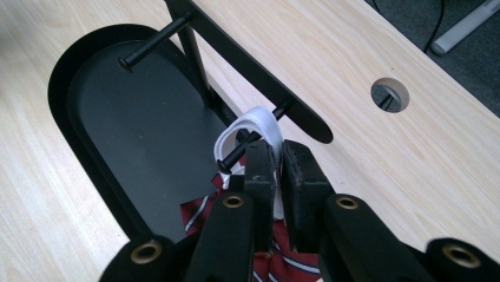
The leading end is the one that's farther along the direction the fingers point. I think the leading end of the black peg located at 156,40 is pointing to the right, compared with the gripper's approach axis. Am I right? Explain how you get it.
Ends: right 191,14; left 121,67
Axis, left to right (right, down, forward): [0.72, -0.66, 0.19]
Fingers: [-0.01, -0.31, 0.95]
Result: Yes.
